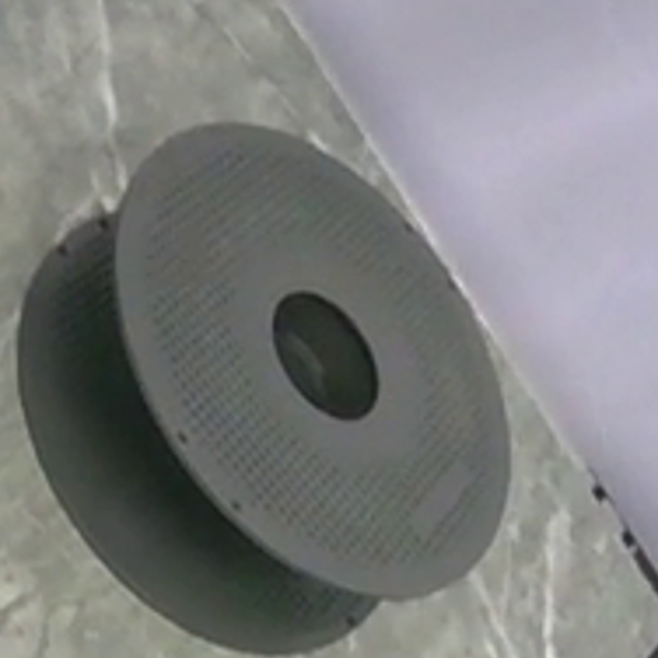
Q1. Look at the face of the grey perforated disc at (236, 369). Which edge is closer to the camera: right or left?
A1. left

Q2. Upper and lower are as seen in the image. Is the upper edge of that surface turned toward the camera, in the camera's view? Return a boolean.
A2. false

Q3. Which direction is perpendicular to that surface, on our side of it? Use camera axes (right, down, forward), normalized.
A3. x=0.67, y=-0.46, z=-0.58

